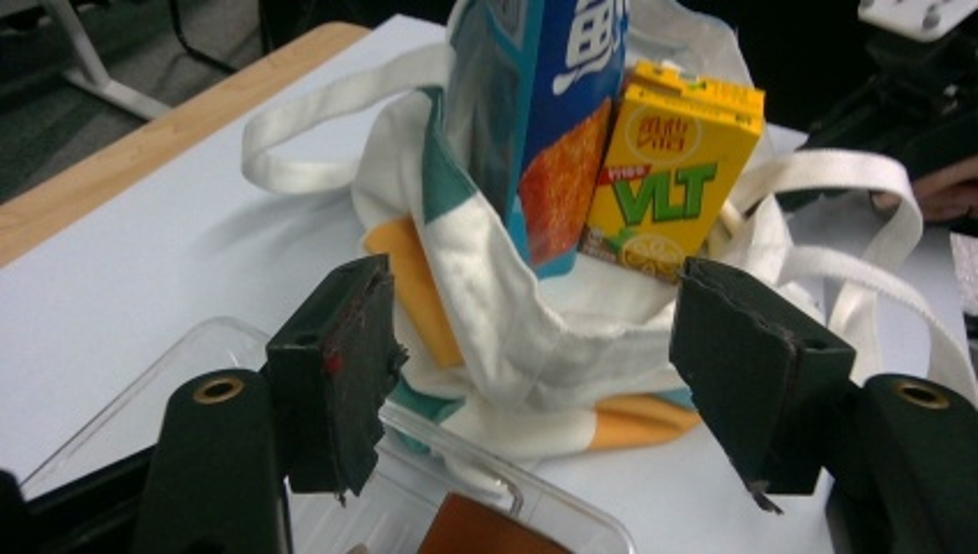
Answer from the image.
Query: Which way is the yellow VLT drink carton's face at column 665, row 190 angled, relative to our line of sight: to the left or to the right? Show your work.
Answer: Normal (right, down, forward): (-0.36, 0.68, -0.64)
Result: Left
